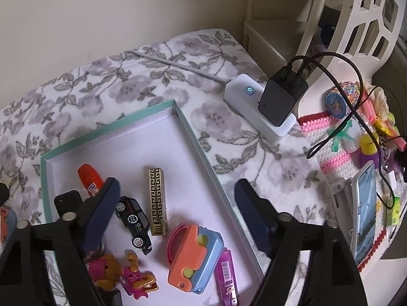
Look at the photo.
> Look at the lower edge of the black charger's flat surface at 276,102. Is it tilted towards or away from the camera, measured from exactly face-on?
away from the camera
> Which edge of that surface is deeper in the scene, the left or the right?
the left edge
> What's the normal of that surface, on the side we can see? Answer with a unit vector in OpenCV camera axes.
x=-0.74, y=0.63, z=-0.24
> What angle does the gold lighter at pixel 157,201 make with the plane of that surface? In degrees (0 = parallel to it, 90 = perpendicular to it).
33°
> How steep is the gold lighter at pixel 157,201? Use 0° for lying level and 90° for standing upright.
0°
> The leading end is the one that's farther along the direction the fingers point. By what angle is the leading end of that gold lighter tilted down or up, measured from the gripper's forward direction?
up by 46°
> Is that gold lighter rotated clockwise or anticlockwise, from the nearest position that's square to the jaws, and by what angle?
anticlockwise by 7°
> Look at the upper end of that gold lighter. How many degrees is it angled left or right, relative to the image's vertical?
left by 4°
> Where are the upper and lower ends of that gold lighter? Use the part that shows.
155,167 and 159,235
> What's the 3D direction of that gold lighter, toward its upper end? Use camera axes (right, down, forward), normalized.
x=-0.15, y=-0.92, z=0.36
